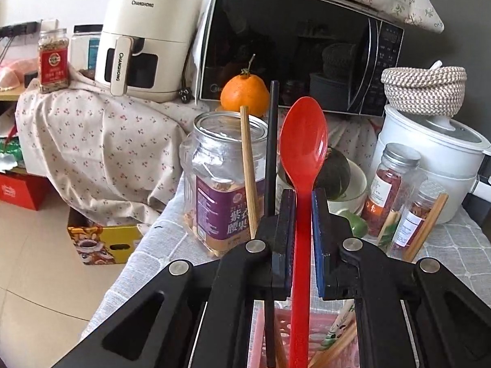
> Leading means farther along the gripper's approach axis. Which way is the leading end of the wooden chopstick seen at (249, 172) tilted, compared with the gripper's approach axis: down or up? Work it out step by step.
Ends: upper (244, 105); lower (256, 238)
Axis, lower to upper (right, down, forward): x=-0.09, y=-0.98, z=-0.19
Fingers: x=0.21, y=-0.46, z=0.87
Result: up
